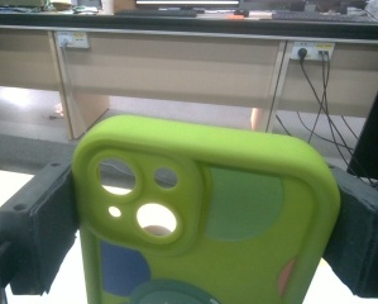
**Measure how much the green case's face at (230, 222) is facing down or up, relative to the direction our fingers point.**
Down by 2 degrees.

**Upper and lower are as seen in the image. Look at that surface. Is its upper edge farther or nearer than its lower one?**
Nearer.

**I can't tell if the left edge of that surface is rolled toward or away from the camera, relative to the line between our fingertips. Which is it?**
Away.

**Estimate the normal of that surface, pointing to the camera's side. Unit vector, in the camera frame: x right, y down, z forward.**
[-0.08, 0.32, -0.94]

